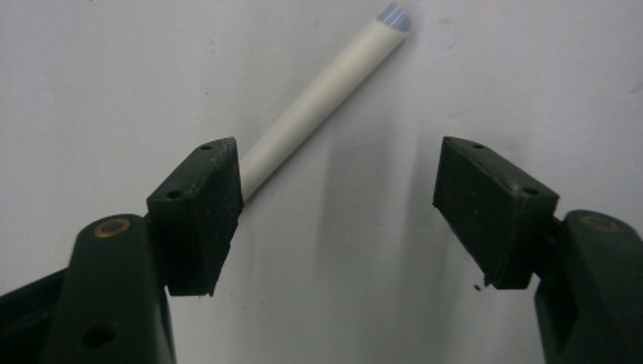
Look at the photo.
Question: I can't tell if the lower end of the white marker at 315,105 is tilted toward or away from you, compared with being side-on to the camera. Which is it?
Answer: away

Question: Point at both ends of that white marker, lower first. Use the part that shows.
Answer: 233,189 and 405,13

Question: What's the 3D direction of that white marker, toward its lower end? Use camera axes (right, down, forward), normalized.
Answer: x=-0.70, y=0.64, z=0.32

